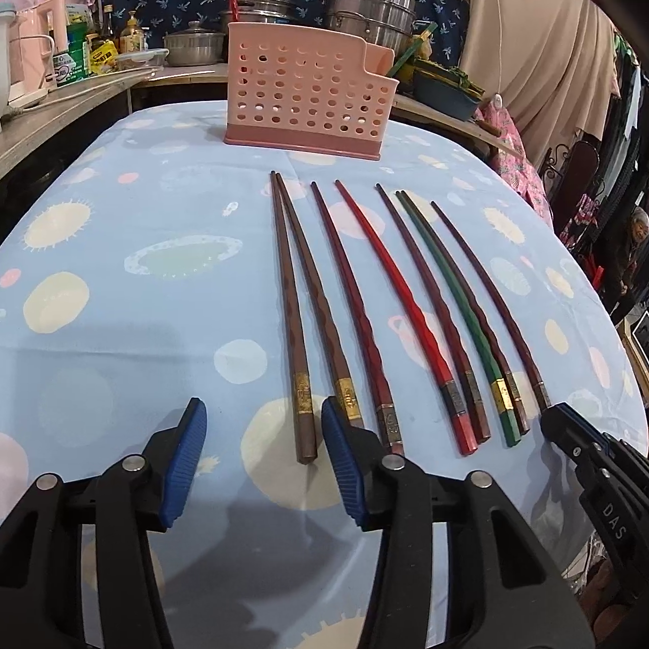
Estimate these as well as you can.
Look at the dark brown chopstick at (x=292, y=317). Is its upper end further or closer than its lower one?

further

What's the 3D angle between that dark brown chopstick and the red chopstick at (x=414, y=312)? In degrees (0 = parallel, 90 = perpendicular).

6°

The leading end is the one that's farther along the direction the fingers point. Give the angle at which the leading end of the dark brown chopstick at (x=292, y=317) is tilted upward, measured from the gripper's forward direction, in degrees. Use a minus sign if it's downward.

38

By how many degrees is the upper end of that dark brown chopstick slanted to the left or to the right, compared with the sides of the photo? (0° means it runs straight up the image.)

left by 7°

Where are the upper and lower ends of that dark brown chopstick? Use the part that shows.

(x=272, y=171) and (x=308, y=463)

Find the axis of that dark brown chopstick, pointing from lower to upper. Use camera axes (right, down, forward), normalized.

[-0.16, -0.81, 0.57]

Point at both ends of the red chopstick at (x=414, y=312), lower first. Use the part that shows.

(x=470, y=453) and (x=335, y=181)

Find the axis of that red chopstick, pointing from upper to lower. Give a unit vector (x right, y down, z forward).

[0.25, 0.80, -0.54]

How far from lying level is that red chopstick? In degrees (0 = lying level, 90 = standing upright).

0°

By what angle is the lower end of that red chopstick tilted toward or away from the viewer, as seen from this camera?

toward by 36°

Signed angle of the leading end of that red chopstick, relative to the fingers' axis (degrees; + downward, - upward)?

-39

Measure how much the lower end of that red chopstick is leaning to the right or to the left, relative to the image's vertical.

right by 26°

